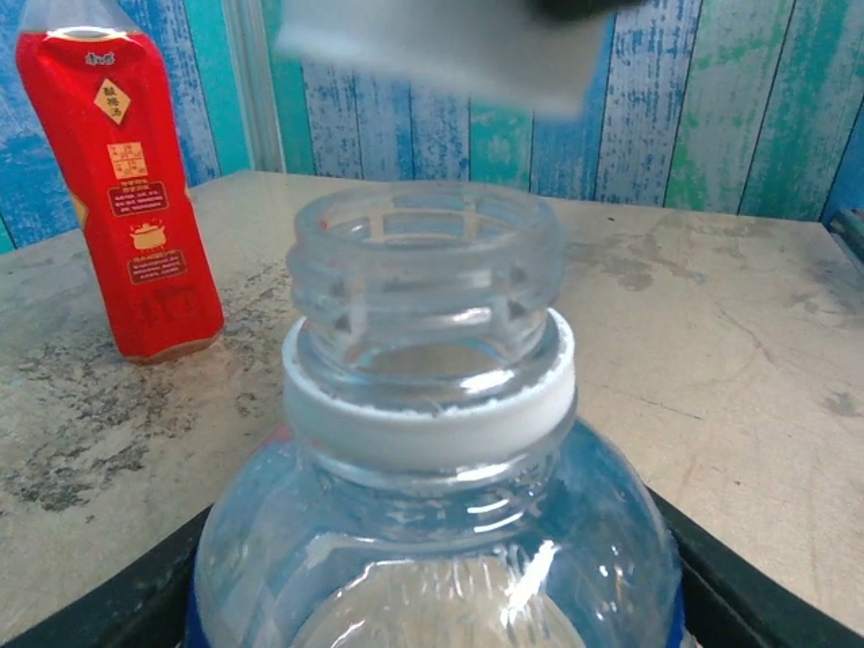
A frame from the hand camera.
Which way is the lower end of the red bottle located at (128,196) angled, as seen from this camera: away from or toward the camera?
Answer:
Away
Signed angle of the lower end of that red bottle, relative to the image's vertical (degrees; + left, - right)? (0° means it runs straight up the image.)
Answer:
-18
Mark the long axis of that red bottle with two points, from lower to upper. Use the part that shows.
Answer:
(179,355) and (65,0)
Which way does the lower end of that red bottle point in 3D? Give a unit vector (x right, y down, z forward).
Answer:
(0.05, 0.88, 0.47)
